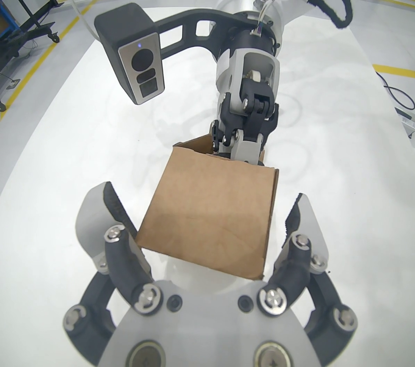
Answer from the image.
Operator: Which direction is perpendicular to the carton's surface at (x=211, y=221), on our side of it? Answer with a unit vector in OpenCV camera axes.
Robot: x=-0.02, y=-0.41, z=-0.91
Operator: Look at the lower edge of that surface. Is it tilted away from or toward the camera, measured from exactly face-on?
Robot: Toward
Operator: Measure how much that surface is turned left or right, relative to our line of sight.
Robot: 0°
